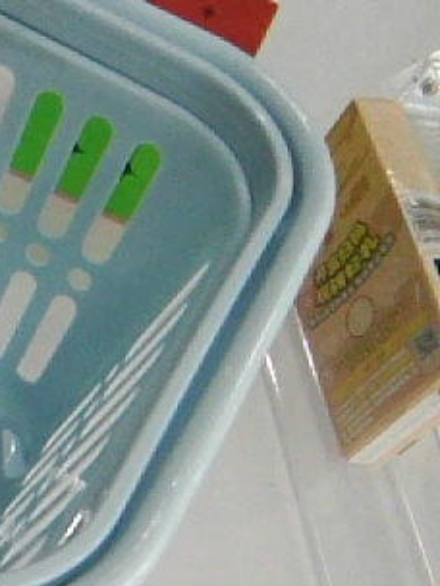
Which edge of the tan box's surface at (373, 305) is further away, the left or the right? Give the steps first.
Normal (right, down, forward): x=-0.88, y=-0.10, z=-0.47
Result: the left edge
